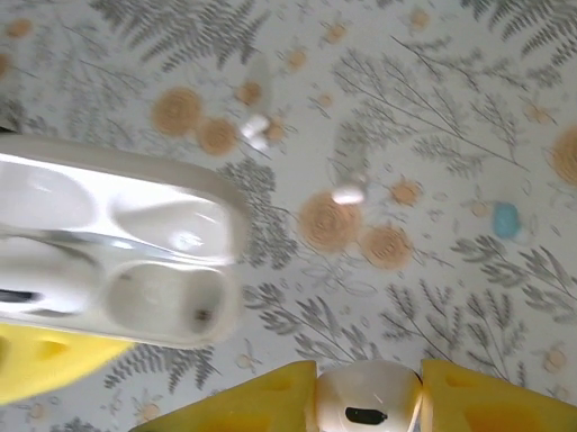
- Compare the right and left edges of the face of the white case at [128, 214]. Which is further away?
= left
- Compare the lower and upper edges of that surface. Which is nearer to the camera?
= upper
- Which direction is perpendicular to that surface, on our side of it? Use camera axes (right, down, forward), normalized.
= x=-0.12, y=0.55, z=-0.83
